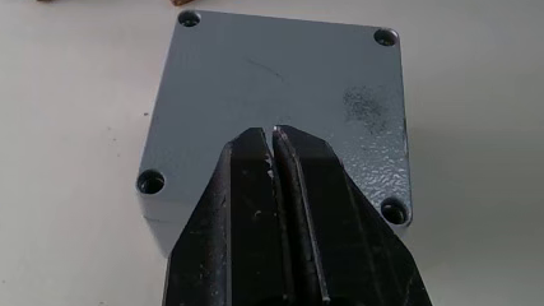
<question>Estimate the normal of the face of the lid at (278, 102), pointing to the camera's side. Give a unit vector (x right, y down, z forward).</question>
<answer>(0.07, -0.49, -0.87)</answer>
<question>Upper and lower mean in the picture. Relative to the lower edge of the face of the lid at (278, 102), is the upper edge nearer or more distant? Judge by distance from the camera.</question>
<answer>more distant</answer>
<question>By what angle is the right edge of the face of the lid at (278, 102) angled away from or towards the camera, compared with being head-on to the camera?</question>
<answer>away by 6°</answer>
